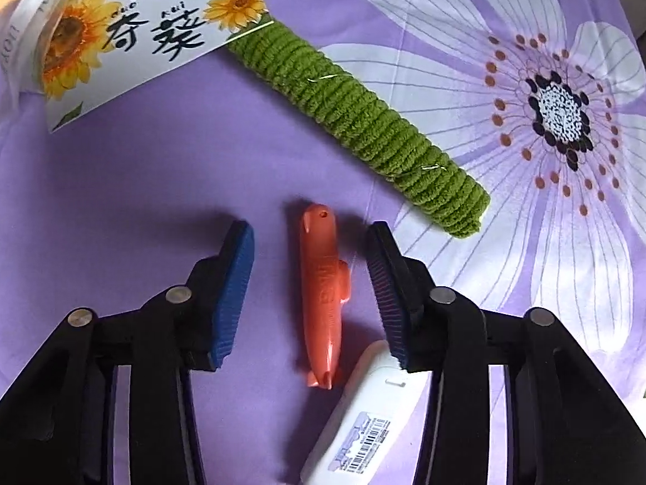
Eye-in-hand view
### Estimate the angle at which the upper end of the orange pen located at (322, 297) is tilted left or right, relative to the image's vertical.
2 deg left.

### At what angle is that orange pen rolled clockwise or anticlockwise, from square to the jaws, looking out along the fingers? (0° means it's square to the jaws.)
2 deg anticlockwise.

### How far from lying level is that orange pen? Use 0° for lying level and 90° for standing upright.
0 deg.

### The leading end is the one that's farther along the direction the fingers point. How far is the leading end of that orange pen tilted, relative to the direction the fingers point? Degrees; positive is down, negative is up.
-55

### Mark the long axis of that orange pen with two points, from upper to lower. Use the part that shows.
(319, 203) and (325, 389)

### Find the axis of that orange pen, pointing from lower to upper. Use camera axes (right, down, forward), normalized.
[-0.04, -1.00, 0.06]

